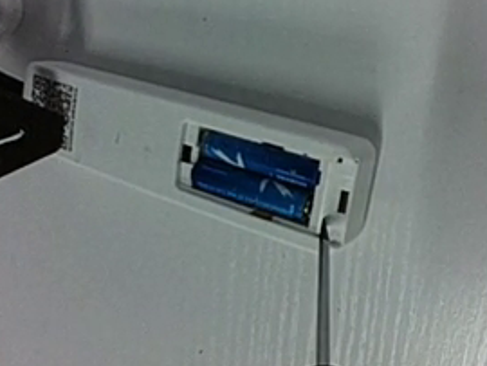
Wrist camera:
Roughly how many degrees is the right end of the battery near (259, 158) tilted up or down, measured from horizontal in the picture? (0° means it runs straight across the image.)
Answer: Down by 16 deg
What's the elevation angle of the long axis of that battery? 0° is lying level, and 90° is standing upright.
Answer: 2 deg
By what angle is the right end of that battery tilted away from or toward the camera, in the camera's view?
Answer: Toward the camera by 26 deg
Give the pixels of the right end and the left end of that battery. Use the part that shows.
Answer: (320, 176) and (199, 140)
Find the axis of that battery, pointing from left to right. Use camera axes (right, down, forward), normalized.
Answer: [0.86, 0.27, -0.44]
